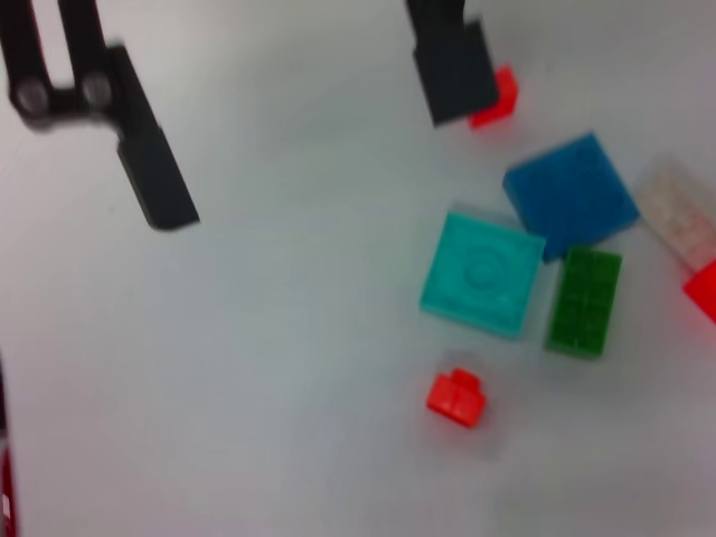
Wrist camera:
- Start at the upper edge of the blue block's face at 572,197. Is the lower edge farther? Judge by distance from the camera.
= No.
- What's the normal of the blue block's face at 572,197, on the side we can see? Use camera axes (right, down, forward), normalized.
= x=-0.08, y=-0.26, z=-0.96
